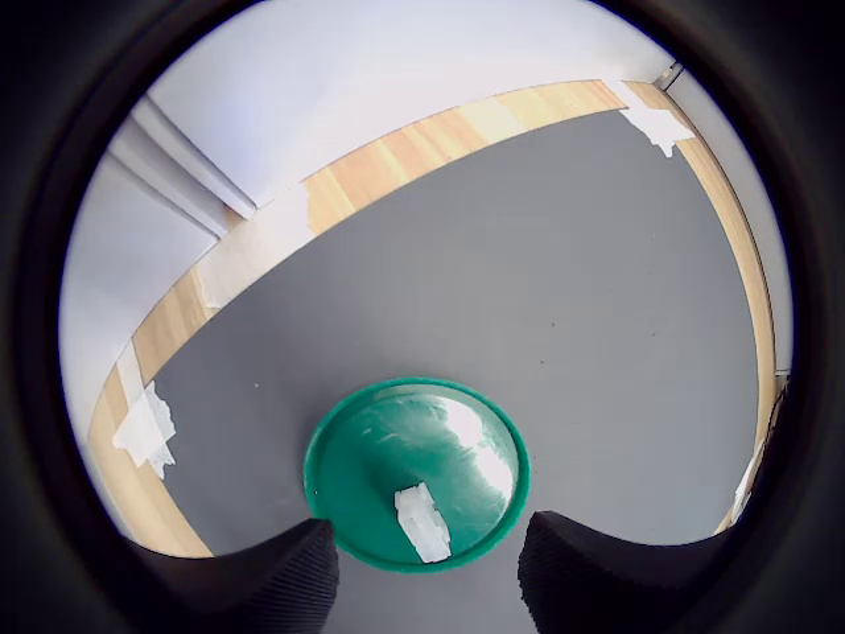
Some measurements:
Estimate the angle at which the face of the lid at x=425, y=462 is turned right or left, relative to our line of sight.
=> right by 3 degrees
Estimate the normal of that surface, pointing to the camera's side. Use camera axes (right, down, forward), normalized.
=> [0.04, -0.11, -0.99]
